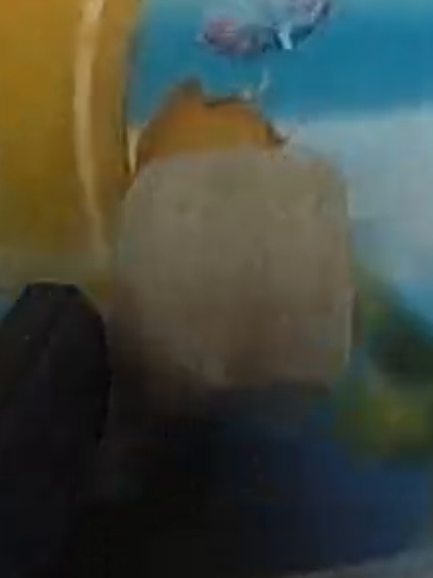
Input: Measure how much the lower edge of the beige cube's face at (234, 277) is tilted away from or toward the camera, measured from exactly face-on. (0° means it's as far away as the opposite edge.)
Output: 20 degrees toward
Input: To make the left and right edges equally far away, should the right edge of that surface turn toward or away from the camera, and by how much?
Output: turn it 4 degrees toward the camera
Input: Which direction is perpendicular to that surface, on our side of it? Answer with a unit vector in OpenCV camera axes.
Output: (0.06, -0.34, -0.94)
